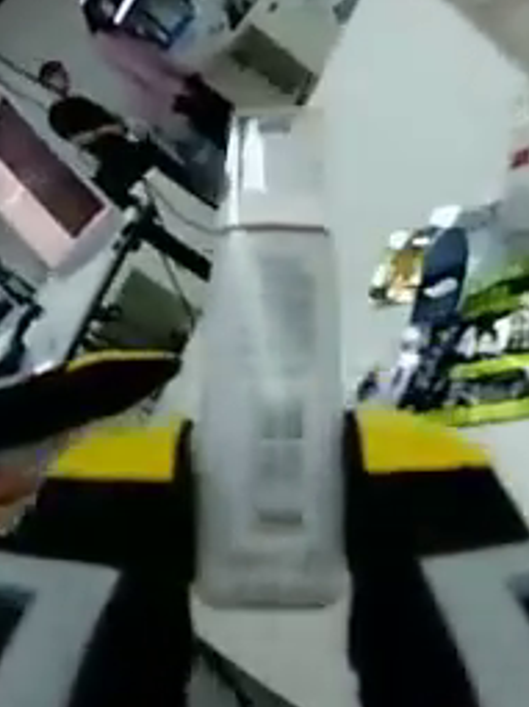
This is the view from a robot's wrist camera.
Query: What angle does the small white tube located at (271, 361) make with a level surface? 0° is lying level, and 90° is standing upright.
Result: 17°
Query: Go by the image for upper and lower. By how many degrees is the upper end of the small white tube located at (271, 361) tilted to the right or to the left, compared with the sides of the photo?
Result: right by 1°
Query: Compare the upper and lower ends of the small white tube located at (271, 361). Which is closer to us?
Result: lower
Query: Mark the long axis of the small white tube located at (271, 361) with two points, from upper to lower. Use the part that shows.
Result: (277, 111) and (266, 607)
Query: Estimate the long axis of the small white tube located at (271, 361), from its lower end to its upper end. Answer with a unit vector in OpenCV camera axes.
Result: [0.03, -0.94, 0.33]
